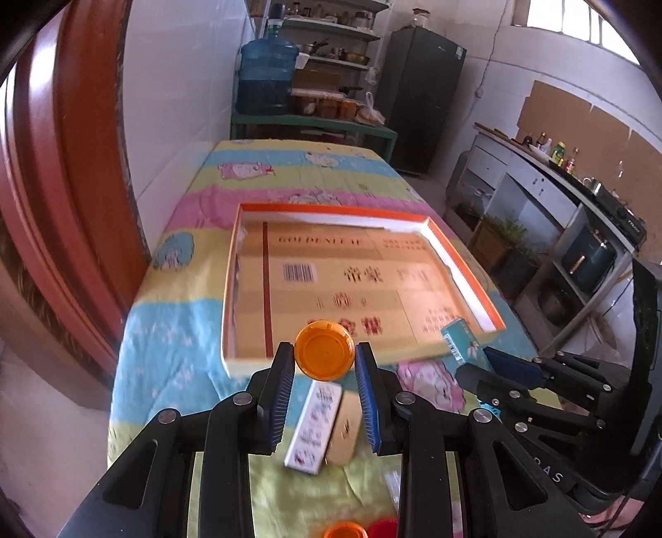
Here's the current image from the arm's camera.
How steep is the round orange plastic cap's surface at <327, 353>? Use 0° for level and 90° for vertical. 28°
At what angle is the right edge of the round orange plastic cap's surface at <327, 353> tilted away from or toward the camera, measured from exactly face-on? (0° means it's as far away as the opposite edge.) Away from the camera by 5°
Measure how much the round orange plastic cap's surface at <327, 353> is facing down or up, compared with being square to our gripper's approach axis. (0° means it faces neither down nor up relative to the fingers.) Up by 31°
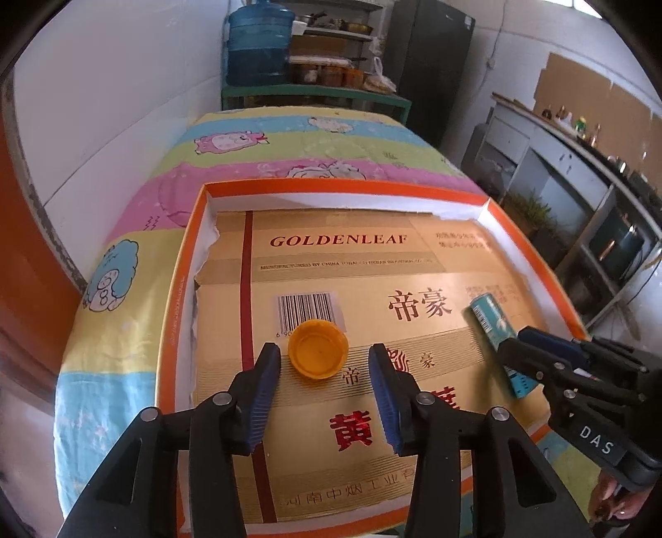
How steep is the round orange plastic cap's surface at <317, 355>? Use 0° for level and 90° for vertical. 16°
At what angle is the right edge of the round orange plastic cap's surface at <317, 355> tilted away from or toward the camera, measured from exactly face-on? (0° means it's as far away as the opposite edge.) Away from the camera by 8°
